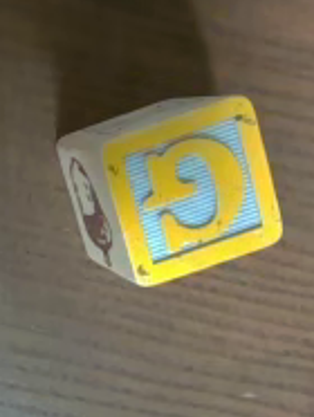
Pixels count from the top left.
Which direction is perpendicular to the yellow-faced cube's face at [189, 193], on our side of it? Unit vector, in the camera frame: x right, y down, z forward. [0.39, 0.11, -0.91]
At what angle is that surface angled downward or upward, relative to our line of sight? Downward by 6°.
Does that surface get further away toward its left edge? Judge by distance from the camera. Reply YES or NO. NO
